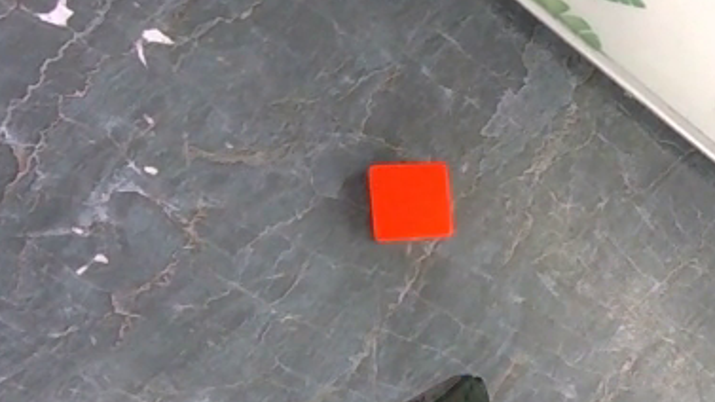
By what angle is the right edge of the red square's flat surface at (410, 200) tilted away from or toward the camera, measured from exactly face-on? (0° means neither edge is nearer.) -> Away from the camera by 3 degrees.
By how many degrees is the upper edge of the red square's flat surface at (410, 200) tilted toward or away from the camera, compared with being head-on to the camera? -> Away from the camera by 2 degrees.
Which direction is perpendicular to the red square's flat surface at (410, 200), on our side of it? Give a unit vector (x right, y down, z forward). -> (0.00, -0.03, -1.00)
